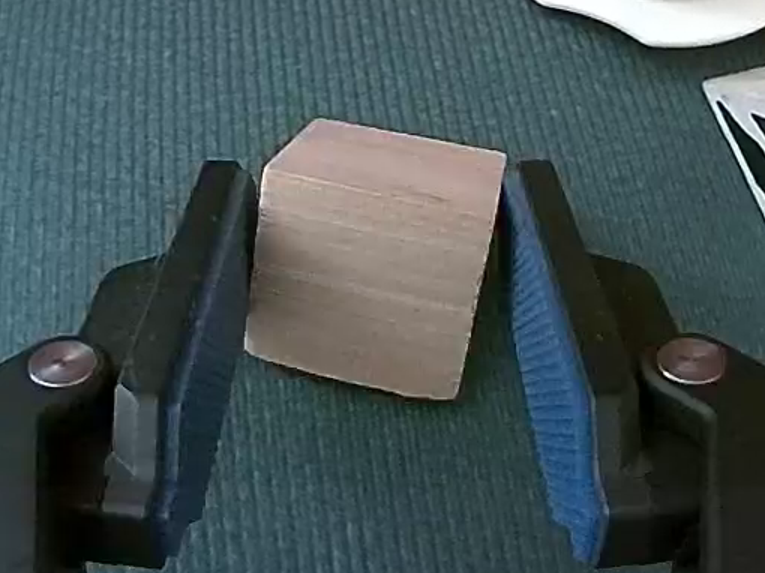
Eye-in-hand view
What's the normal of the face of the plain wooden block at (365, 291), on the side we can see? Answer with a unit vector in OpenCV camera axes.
(-0.19, 0.41, -0.89)
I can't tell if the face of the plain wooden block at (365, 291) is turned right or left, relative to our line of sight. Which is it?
Left
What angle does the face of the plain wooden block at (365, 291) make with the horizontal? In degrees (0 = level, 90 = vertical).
48 degrees
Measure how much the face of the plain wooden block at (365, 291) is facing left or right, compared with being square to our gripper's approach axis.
Left by 11 degrees
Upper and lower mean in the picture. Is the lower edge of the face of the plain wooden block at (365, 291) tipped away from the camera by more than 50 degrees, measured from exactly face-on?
Nope
